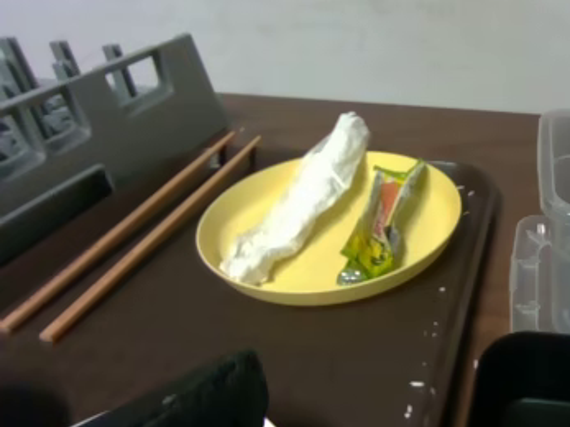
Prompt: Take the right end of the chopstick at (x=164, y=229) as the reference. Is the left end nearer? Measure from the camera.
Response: yes

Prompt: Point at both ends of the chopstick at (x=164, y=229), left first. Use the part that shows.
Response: (x=45, y=340) and (x=261, y=137)

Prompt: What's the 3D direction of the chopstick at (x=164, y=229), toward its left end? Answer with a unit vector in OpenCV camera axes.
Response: (-0.43, 0.59, -0.69)

